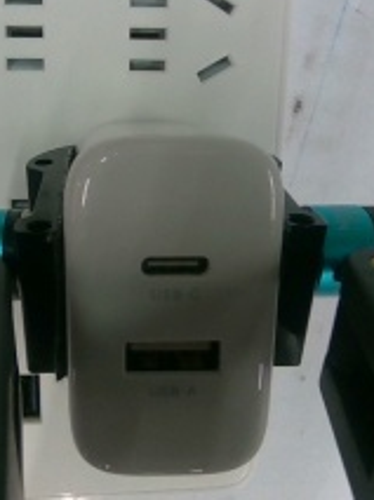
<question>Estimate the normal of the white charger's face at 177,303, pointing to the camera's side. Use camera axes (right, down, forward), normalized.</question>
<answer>[0.19, 0.24, -0.95]</answer>
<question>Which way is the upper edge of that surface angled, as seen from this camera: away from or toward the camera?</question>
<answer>toward</answer>
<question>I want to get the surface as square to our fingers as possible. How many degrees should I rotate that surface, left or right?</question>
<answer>turn it left by 2 deg</answer>
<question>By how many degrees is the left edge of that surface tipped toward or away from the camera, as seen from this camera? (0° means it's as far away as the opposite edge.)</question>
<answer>toward by 10 deg</answer>
